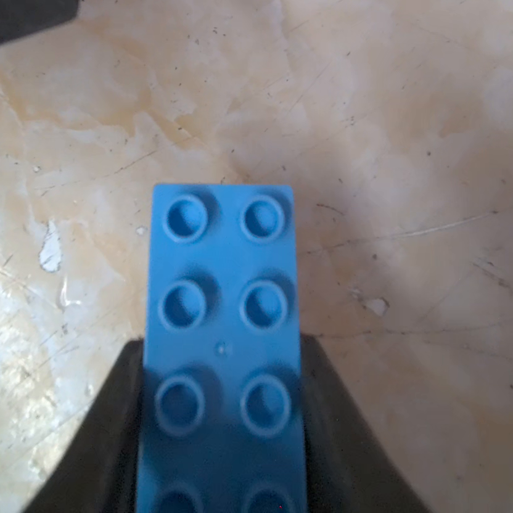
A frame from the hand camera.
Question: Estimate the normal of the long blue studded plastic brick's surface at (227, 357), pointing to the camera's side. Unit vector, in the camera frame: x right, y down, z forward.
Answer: [0.13, 0.00, -0.99]

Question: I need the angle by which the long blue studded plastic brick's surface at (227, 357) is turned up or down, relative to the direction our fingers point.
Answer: 41° up

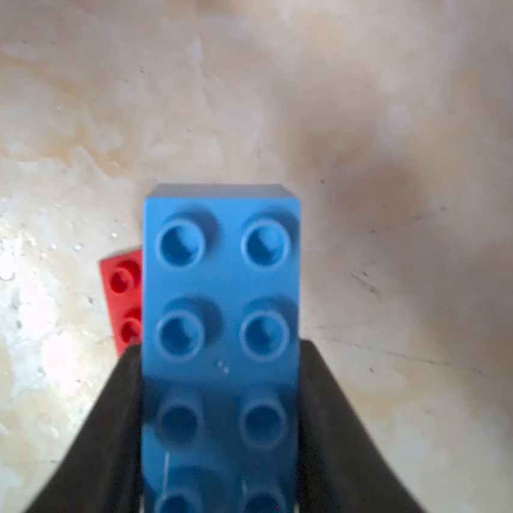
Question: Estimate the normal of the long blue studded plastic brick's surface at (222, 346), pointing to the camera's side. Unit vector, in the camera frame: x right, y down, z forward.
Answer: [0.09, 0.11, -0.99]

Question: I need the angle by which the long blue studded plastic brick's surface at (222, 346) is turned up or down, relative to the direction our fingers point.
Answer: 34° up

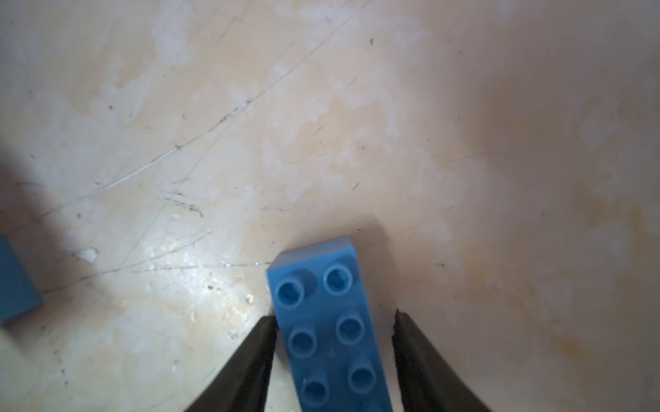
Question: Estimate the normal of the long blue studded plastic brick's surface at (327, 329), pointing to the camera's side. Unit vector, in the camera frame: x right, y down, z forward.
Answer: [0.03, 0.00, -1.00]

